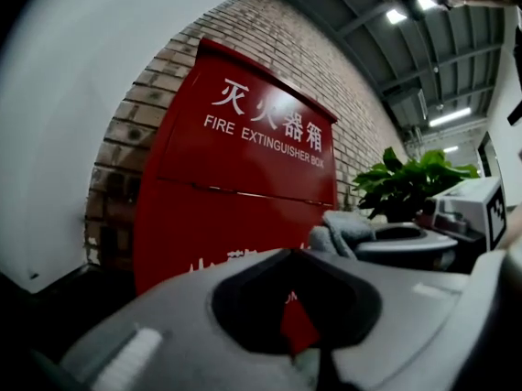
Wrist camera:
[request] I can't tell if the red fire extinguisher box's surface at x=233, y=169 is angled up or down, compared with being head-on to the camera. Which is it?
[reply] up
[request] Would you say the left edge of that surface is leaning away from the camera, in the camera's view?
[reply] no
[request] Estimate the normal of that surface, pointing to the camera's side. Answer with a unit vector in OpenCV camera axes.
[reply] x=0.45, y=-0.08, z=-0.89
